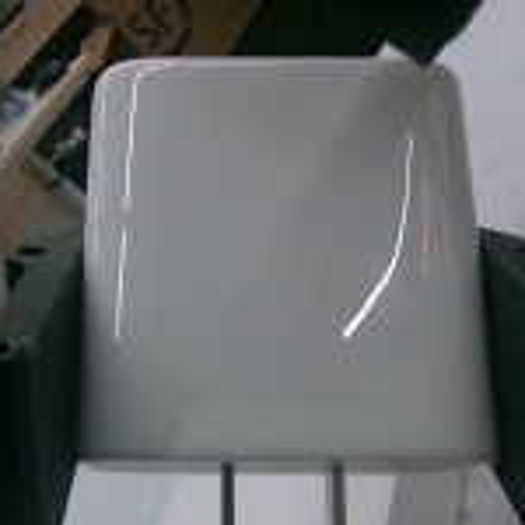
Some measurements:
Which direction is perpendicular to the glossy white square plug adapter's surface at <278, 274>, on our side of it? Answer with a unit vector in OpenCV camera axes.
[0.06, -0.33, -0.94]
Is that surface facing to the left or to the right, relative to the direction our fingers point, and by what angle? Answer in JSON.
{"direction": "left", "degrees": 1}
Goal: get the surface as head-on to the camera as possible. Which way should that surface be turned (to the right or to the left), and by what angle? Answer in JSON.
{"turn": "left", "degrees": 5}
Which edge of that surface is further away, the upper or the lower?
the upper edge
